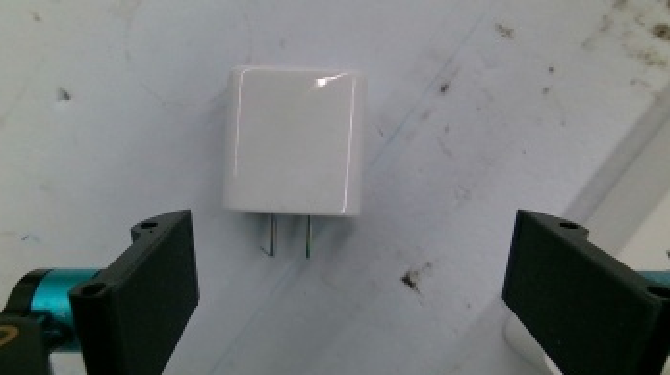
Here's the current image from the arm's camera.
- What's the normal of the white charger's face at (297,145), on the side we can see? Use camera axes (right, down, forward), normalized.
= (0.01, -0.08, -1.00)
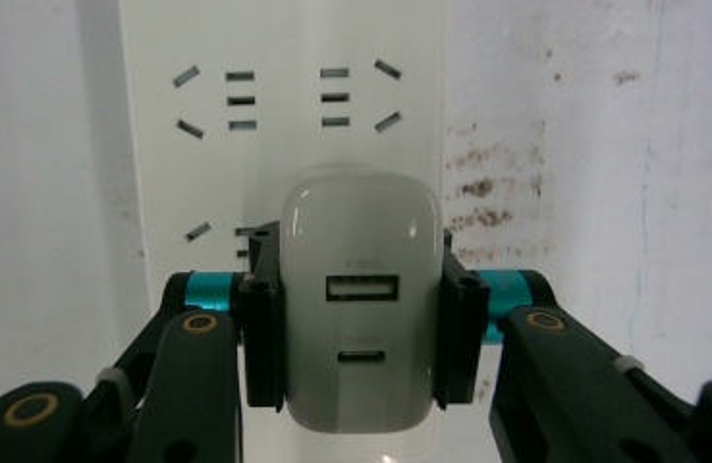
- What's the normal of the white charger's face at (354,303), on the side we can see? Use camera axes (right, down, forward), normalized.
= (0.11, 0.16, -0.98)
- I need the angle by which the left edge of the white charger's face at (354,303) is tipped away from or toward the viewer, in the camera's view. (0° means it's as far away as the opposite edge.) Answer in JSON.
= {"direction": "toward", "degrees": 6}
